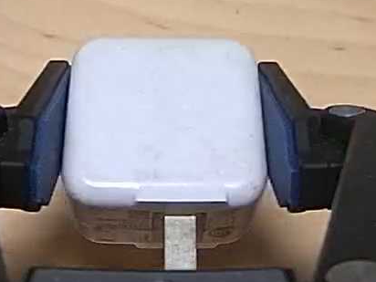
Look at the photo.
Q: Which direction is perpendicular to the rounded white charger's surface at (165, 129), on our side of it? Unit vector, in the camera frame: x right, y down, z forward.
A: (0.05, -0.56, -0.83)
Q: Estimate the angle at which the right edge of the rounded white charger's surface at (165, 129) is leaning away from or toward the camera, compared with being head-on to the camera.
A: Away by 2 degrees
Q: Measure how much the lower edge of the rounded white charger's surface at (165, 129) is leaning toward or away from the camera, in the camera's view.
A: Toward by 35 degrees
